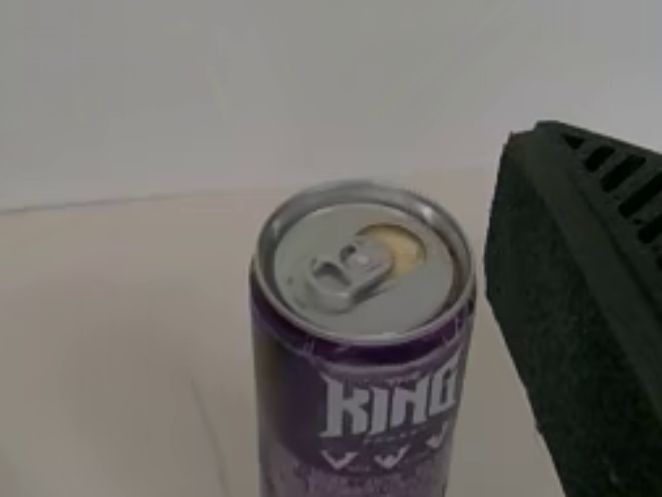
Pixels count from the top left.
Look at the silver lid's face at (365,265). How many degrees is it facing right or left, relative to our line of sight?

right by 2°

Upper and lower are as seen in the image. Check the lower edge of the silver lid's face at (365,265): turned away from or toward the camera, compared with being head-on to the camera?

toward

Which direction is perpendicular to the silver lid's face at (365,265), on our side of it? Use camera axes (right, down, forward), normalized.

(0.00, -0.66, -0.75)

